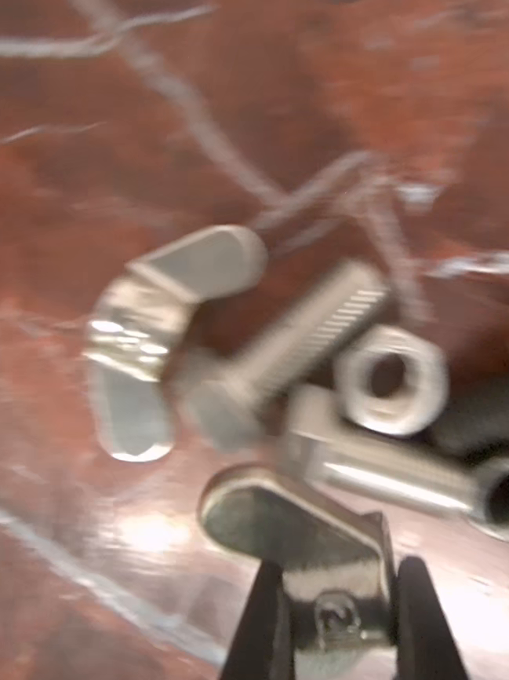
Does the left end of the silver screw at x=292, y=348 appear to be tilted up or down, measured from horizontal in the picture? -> down
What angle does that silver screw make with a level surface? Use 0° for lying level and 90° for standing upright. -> 8 degrees
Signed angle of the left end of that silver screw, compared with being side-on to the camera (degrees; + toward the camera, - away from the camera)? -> -2
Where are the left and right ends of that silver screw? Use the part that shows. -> x=196, y=429 and x=381, y=273
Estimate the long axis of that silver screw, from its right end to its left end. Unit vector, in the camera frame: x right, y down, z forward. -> x=-0.79, y=0.61, z=0.09
